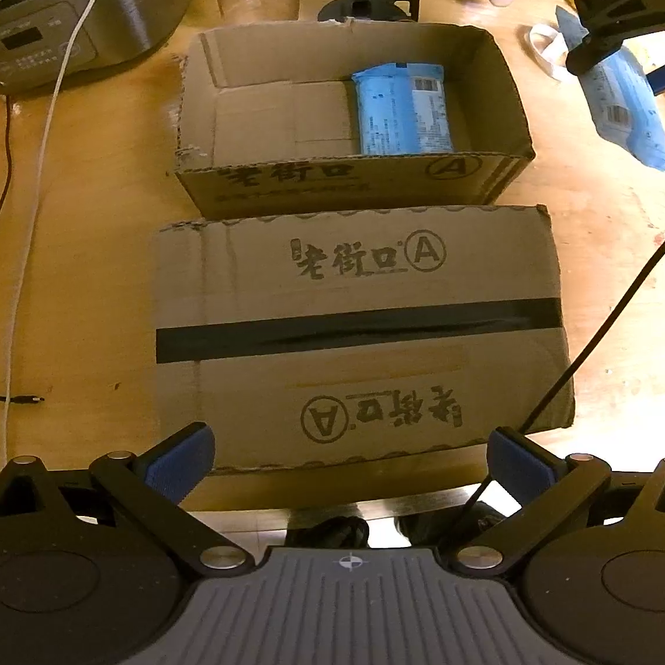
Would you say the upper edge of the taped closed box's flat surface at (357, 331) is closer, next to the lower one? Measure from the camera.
No.

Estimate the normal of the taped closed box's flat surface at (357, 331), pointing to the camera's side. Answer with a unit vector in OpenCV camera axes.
[0.05, -0.14, -0.99]

